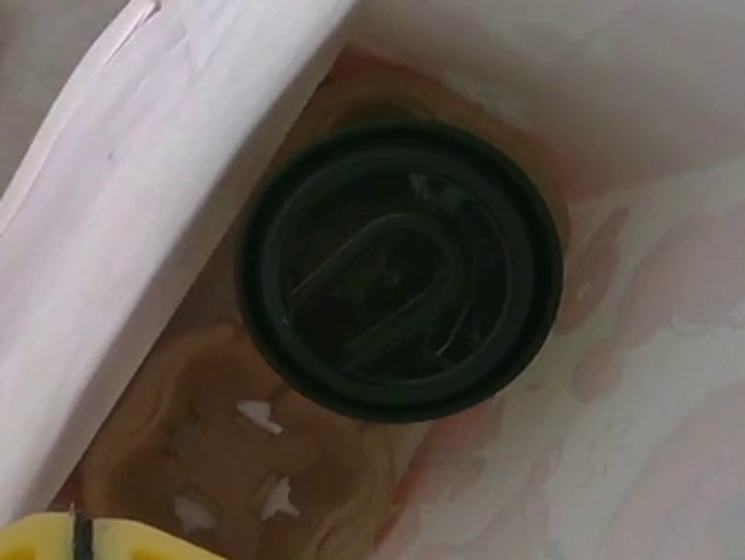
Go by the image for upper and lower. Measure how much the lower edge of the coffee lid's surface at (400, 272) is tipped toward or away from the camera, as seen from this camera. 4° away
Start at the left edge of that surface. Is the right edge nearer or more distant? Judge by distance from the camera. More distant
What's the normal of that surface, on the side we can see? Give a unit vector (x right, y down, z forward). [0.11, 0.08, -0.99]
